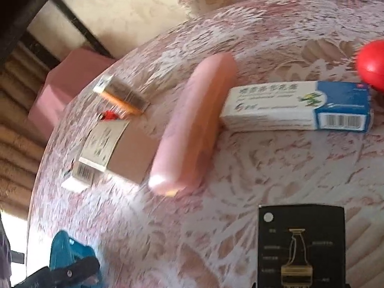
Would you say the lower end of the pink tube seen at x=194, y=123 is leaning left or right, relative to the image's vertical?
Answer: Left.
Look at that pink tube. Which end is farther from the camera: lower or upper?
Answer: Upper.
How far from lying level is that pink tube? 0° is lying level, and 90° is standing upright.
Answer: 1°.
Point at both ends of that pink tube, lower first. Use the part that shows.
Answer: x=169, y=198 and x=228, y=52
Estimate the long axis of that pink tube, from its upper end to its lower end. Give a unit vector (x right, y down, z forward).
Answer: x=-0.28, y=0.88, z=-0.38
